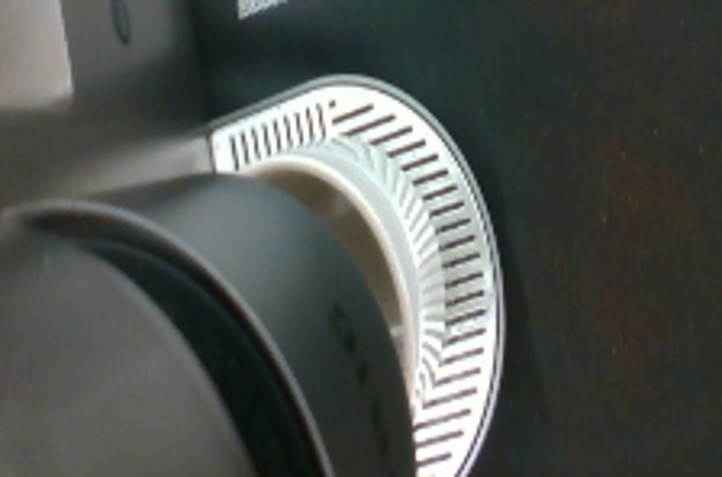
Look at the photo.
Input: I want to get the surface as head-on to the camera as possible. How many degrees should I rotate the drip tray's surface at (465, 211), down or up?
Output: Turn it up by 5 degrees.
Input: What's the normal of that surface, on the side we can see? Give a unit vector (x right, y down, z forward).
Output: (-0.21, 0.11, -0.97)
